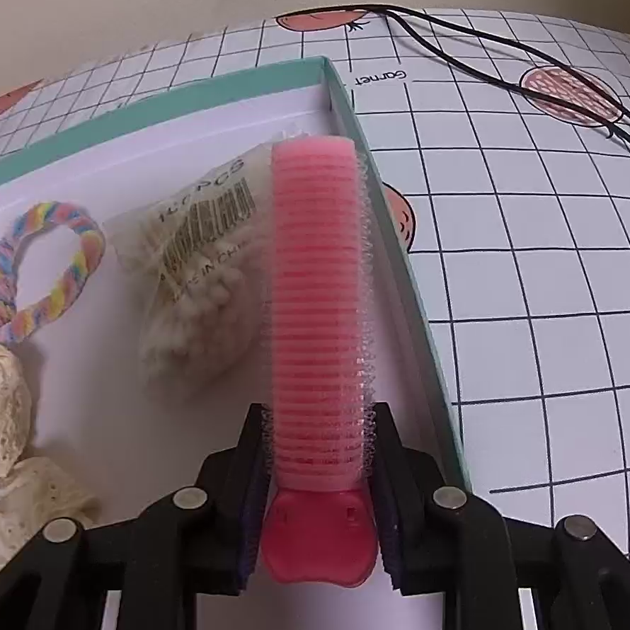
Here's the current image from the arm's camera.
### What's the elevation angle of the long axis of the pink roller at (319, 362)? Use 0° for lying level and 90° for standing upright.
23°

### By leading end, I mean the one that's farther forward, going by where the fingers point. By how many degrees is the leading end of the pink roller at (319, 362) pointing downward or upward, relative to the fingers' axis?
up by 70°

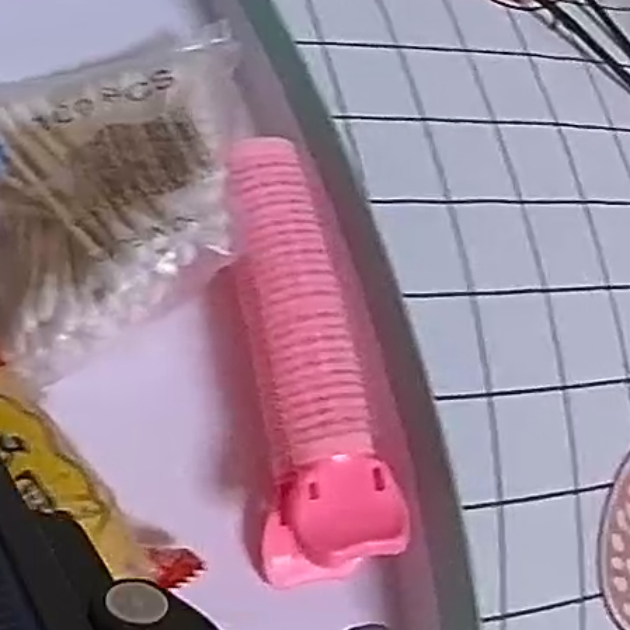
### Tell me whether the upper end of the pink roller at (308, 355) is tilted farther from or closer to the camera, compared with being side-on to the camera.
farther

